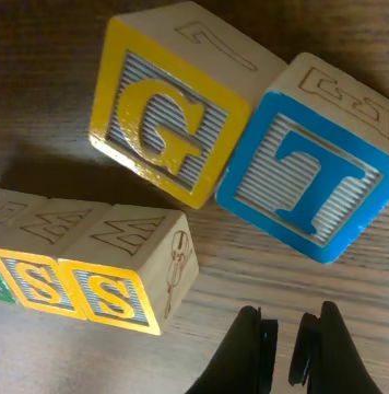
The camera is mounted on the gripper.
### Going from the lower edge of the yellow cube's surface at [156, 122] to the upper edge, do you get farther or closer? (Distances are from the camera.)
closer

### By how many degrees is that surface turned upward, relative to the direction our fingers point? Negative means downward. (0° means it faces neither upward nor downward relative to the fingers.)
-9

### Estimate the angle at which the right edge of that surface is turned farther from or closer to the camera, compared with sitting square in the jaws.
16 degrees closer to the camera

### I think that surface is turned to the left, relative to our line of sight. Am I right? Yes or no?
yes

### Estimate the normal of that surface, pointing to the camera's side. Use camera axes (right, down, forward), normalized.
[-0.43, 0.54, -0.73]

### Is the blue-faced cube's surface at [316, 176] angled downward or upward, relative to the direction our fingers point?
downward

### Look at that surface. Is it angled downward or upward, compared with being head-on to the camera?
downward

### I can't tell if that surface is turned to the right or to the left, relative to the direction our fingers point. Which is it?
to the left

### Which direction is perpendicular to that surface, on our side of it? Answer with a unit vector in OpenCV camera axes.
[-0.43, 0.53, -0.73]

